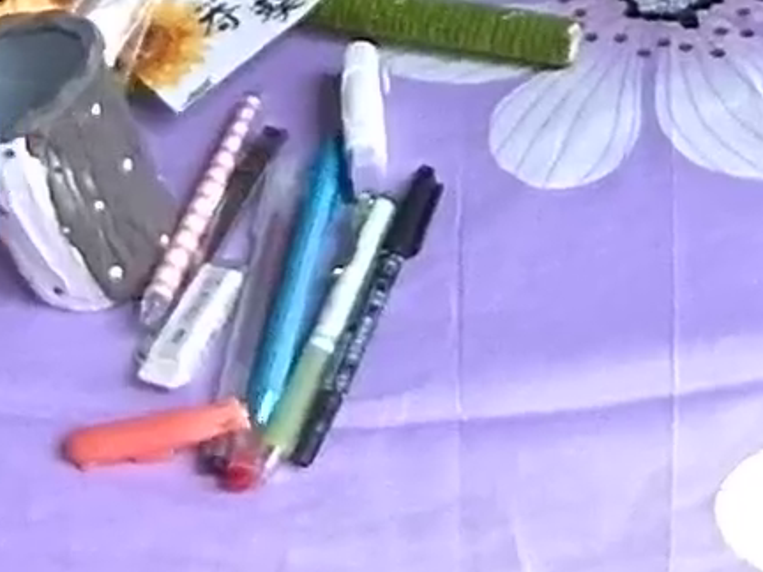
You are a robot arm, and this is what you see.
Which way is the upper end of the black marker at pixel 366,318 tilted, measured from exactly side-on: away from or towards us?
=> Away.
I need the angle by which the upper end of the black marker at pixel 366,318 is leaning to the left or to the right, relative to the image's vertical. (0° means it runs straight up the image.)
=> Right by 25°.
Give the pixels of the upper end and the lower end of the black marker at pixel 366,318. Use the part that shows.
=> 433,168 and 297,466
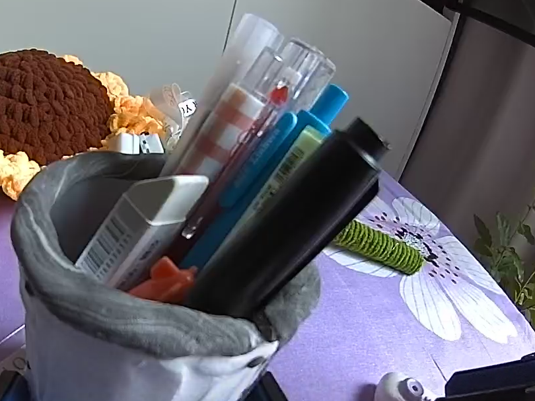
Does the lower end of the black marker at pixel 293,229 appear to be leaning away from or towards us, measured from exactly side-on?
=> Away.
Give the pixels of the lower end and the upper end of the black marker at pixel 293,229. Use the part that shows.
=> 204,321 and 376,134
